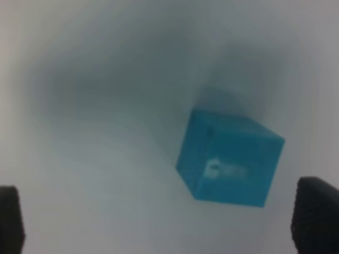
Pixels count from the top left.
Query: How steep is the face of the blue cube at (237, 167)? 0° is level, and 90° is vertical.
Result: 3°.
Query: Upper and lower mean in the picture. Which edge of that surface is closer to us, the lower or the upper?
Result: Upper.
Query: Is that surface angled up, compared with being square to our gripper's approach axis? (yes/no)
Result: Yes.
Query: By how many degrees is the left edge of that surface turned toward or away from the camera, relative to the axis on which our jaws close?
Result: 5° toward.
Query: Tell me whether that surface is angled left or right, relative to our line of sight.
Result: Right.
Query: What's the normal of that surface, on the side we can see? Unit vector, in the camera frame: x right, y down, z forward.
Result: x=0.19, y=0.27, z=-0.94
